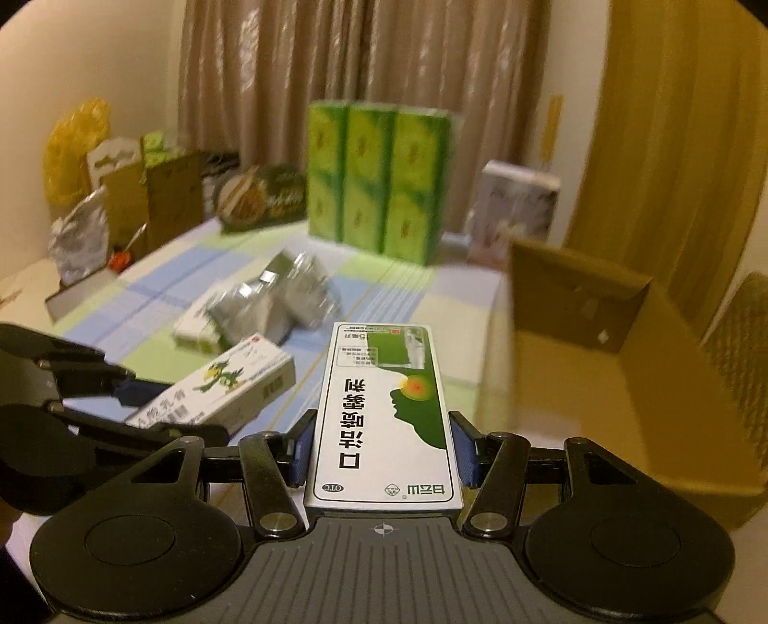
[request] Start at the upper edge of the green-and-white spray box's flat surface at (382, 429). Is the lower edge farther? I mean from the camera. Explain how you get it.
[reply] Normal (right, down, forward): (0.05, -0.86, -0.51)
Result: no
